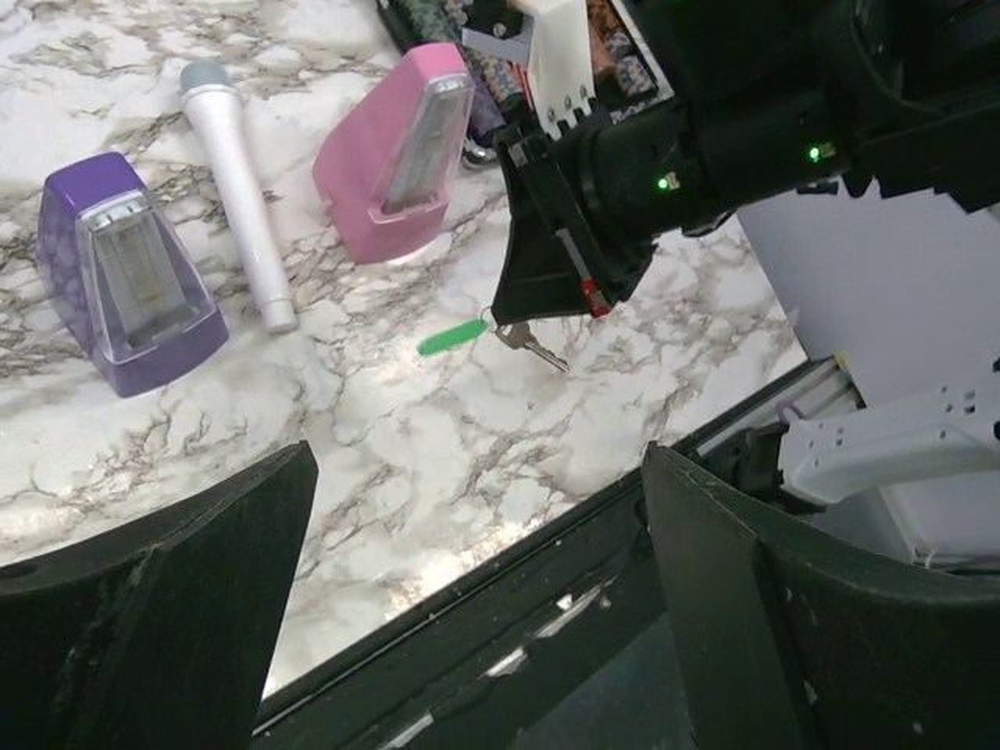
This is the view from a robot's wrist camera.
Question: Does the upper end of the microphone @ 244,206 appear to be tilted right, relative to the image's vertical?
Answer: no

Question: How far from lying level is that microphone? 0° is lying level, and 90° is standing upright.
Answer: 3°

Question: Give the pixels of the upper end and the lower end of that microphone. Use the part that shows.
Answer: 198,61 and 284,332

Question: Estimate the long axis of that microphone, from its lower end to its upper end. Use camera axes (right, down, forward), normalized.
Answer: [-0.32, -0.95, 0.05]

